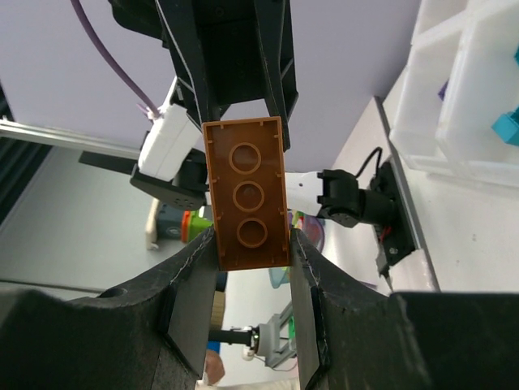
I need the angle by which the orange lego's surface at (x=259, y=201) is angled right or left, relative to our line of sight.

1 degree right.

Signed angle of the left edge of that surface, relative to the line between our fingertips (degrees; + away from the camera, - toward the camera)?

-3

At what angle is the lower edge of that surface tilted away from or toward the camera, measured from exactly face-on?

6 degrees away.

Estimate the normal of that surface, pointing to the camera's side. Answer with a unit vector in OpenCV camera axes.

[0.02, 0.09, -1.00]

